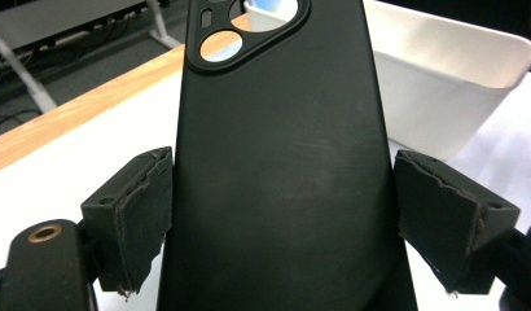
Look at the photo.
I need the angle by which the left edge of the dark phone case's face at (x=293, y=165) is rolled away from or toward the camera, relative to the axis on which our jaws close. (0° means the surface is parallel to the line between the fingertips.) Away from the camera by 4 deg.
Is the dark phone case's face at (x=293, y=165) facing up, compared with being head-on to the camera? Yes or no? Yes.
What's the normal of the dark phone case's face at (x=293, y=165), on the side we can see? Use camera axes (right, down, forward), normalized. [-0.04, -0.23, -0.97]
